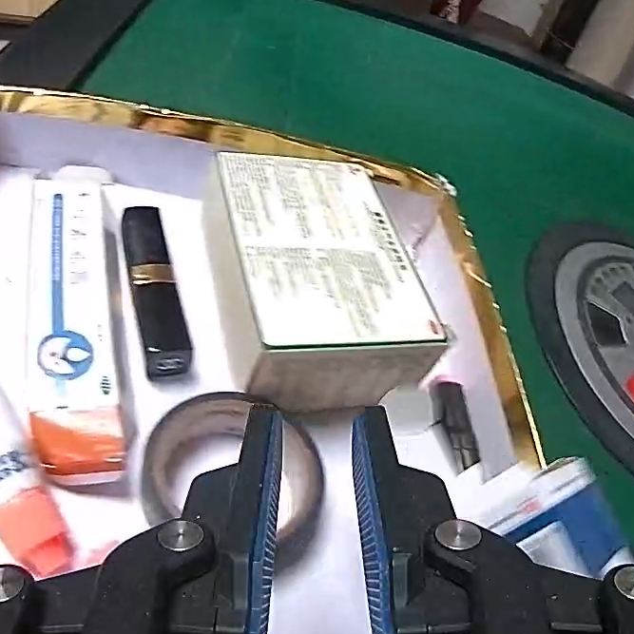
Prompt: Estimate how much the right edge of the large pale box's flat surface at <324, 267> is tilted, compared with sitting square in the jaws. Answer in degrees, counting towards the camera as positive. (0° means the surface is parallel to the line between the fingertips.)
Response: -16

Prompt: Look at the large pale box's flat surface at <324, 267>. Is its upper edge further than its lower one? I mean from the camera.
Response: Yes

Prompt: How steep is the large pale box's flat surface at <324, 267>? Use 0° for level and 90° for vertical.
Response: 1 degree

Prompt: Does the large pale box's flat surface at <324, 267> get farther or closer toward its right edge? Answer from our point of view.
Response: Farther

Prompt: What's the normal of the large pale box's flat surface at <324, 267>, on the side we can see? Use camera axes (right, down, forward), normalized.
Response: x=0.30, y=-0.61, z=-0.73

